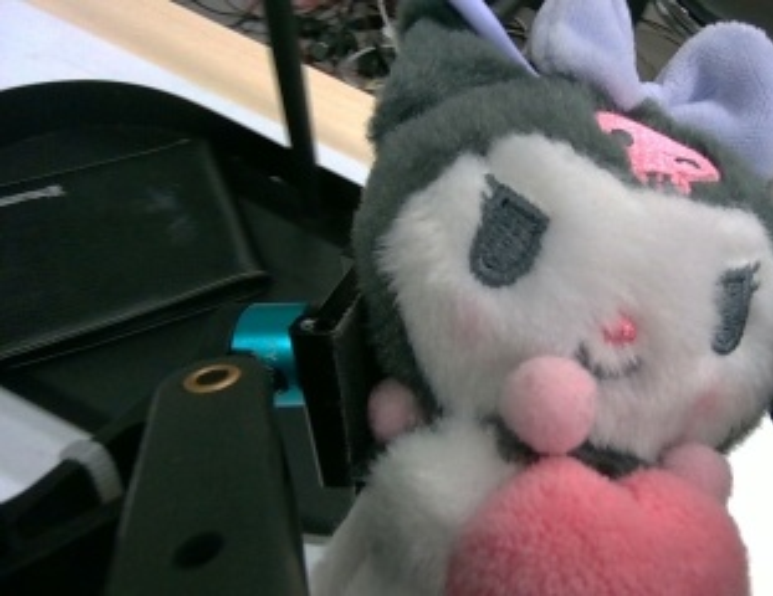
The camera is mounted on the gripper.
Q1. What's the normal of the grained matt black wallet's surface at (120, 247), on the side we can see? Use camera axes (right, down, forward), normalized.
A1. (-0.04, -0.51, -0.86)

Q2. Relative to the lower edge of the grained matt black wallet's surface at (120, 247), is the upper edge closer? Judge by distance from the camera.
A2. No.

